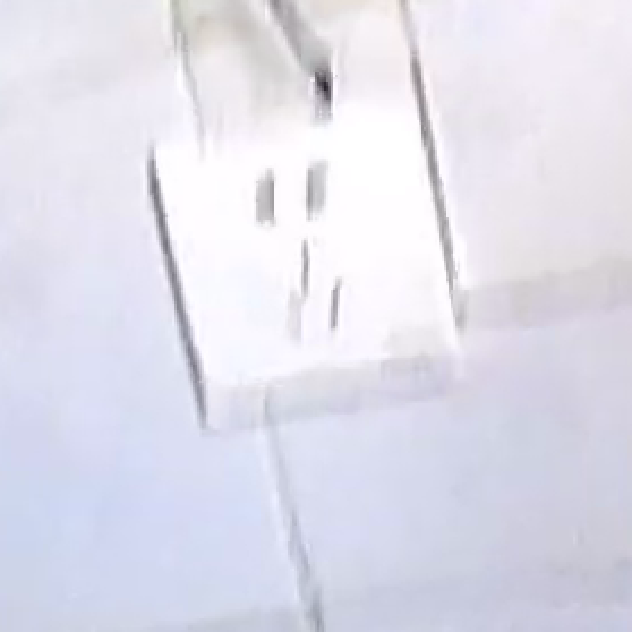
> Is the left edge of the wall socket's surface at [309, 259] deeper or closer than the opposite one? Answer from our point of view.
Deeper.
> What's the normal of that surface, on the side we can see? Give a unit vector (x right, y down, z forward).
(-0.41, 0.14, -0.90)
